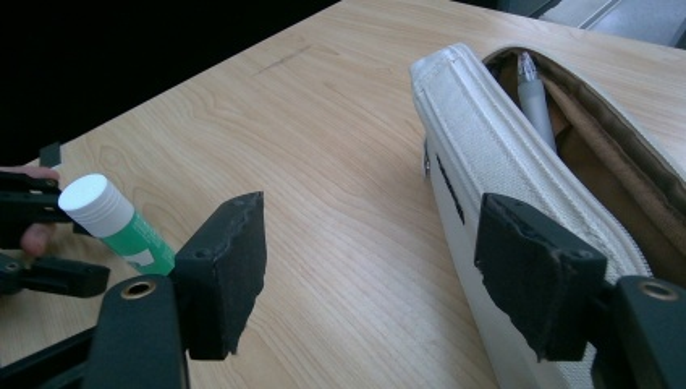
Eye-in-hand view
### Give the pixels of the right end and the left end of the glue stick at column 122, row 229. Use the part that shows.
column 169, row 271 and column 71, row 183

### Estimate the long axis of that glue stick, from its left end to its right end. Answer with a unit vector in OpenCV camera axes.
x=0.18, y=0.65, z=0.74

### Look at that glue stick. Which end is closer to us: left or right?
the left end

